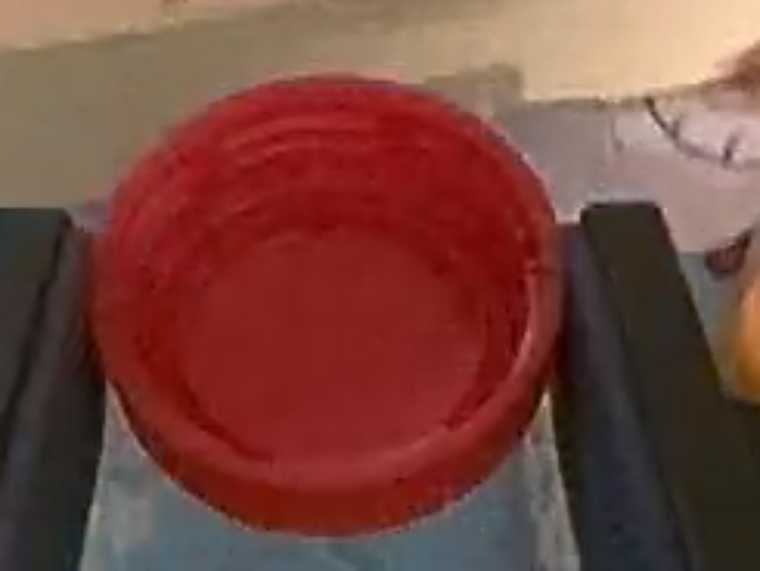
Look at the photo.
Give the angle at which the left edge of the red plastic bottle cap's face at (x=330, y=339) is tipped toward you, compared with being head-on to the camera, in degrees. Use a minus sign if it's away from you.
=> -1
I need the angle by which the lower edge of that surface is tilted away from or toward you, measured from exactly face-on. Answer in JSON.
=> {"direction": "toward", "degrees": 8}
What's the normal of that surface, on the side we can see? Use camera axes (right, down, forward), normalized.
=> (0.01, -0.16, -0.99)
